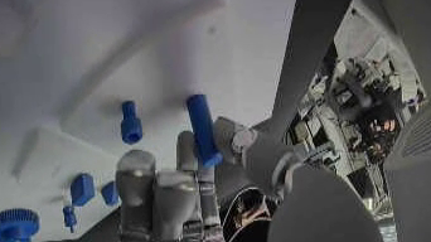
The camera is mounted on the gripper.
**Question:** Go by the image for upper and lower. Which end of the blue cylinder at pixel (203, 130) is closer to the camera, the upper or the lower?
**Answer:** The lower end.

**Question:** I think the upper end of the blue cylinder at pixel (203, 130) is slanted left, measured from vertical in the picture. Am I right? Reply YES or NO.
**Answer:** YES

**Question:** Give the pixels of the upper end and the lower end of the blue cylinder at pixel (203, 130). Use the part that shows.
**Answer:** (194, 94) and (212, 166)

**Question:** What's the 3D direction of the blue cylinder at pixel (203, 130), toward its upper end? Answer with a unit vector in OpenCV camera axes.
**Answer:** (-0.29, -0.87, 0.40)

